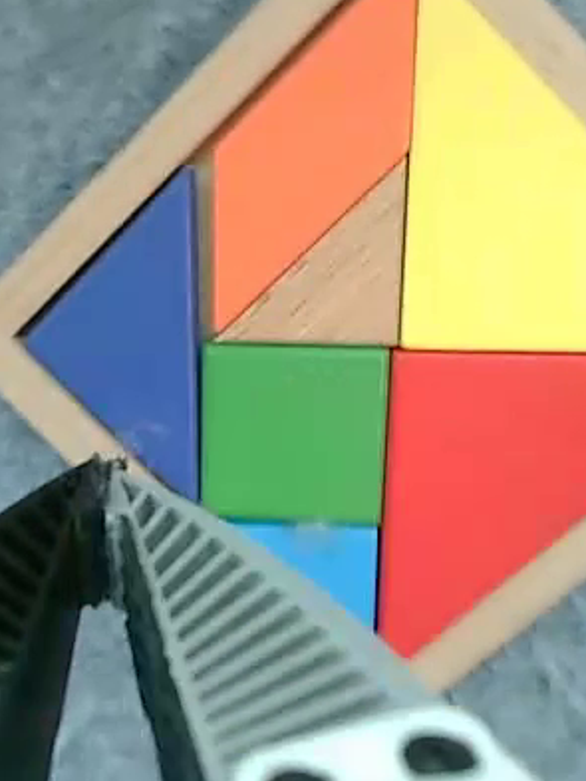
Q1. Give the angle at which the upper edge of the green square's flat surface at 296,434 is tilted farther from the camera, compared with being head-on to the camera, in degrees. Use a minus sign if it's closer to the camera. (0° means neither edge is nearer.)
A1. -16

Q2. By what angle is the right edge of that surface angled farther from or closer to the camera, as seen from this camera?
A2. farther by 2°

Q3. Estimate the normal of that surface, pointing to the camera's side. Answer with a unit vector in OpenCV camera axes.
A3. (0.03, 0.24, -0.97)

